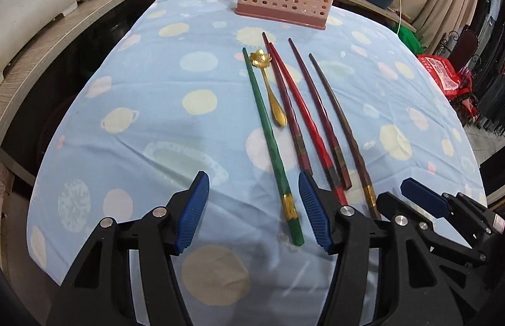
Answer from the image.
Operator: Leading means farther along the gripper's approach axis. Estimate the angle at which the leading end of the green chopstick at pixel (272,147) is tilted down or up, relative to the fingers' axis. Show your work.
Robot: Ends: upper (243,48); lower (299,245)
Axis, lower to upper (right, down, forward): (-0.19, -0.89, 0.42)
Fingers: (-0.01, -0.46, 0.89)
Result: 38 degrees up
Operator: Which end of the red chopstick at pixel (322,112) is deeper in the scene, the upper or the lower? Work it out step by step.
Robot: Ends: upper (289,38); lower (348,189)
Axis, lower to upper (right, down, forward): (-0.09, -0.90, 0.42)
Result: Upper
